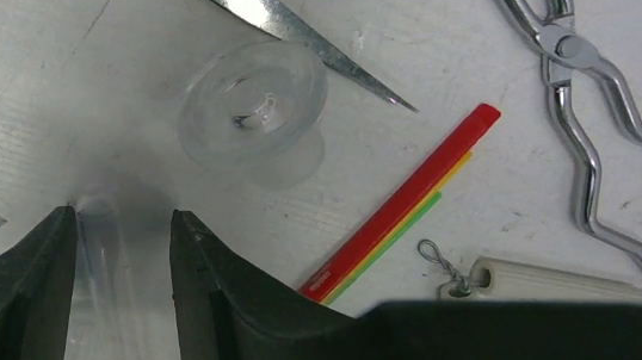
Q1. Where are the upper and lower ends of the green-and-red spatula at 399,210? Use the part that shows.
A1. 496,107 and 310,302

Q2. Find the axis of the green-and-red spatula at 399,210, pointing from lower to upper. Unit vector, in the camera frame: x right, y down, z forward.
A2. [0.64, -0.76, -0.06]

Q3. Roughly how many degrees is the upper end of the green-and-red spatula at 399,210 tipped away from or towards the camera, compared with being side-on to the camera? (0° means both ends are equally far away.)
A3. Towards by 1°

